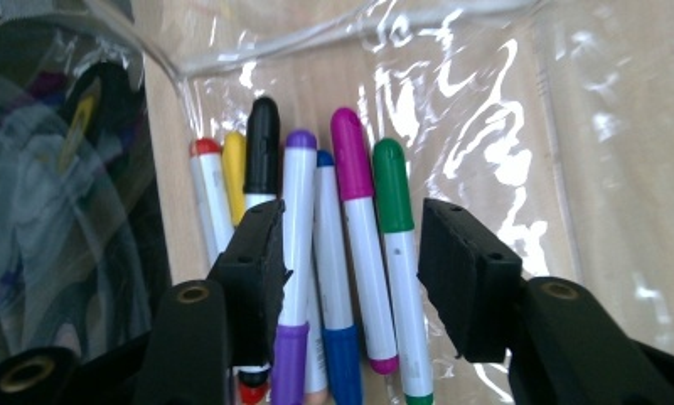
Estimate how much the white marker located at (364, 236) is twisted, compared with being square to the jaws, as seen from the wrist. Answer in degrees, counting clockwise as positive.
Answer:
-9
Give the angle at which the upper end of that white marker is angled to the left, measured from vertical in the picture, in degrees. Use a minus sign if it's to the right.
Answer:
8
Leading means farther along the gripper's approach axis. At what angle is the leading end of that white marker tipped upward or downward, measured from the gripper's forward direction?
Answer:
72 degrees upward
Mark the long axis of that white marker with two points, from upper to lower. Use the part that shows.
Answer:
(345, 108) and (384, 374)
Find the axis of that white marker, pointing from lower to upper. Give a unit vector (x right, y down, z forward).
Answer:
[-0.15, -0.99, -0.01]
